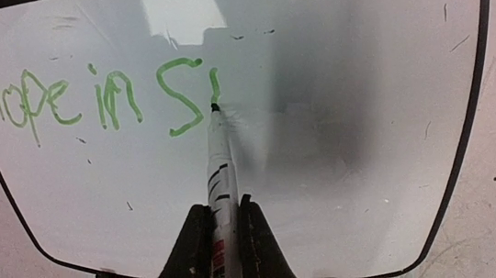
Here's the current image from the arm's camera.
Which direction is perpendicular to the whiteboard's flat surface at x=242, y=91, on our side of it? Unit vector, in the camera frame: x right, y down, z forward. [-0.04, 0.52, -0.85]
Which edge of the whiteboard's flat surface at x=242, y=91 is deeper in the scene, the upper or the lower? The lower edge
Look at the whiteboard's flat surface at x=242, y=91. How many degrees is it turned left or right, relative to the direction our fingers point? Left by 7°
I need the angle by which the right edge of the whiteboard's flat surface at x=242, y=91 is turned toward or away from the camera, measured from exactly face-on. Toward the camera by 3°
